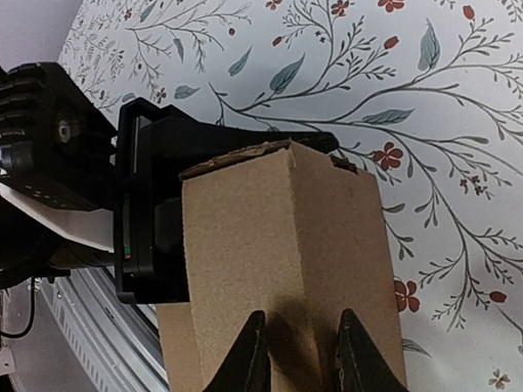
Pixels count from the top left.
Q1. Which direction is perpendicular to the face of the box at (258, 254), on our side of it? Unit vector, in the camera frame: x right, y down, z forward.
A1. x=-0.56, y=-0.10, z=-0.82

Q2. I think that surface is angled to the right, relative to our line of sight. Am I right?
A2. no

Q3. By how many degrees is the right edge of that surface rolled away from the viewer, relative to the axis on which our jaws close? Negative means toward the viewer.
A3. -28

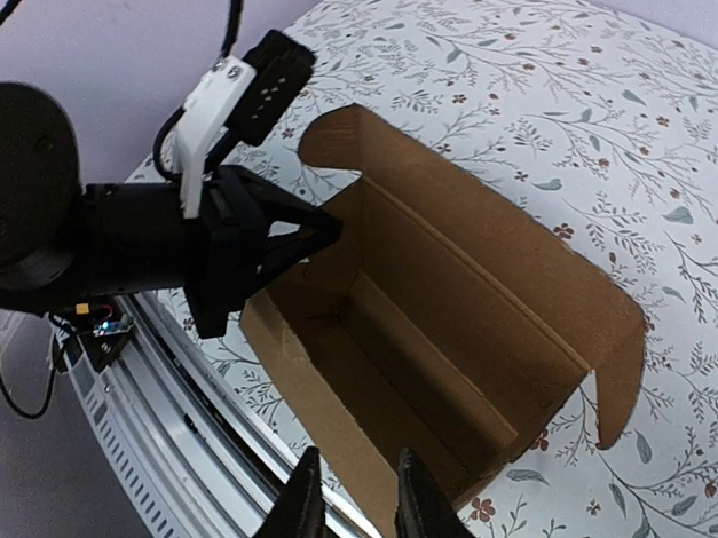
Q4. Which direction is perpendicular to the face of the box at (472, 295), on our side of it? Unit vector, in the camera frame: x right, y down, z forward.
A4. x=-0.80, y=0.44, z=-0.40

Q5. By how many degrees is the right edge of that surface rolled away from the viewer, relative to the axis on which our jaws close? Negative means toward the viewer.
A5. -55

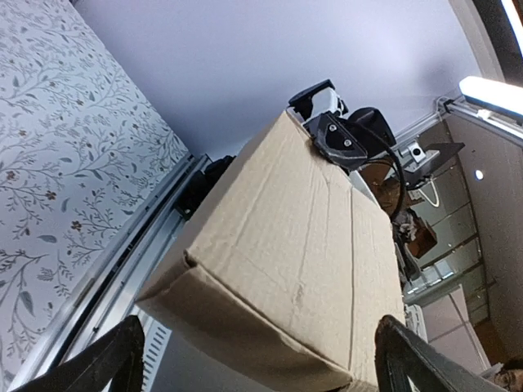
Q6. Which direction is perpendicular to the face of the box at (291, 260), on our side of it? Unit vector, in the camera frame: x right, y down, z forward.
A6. x=0.66, y=-0.54, z=-0.52

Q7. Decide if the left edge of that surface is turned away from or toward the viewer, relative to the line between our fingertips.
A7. toward

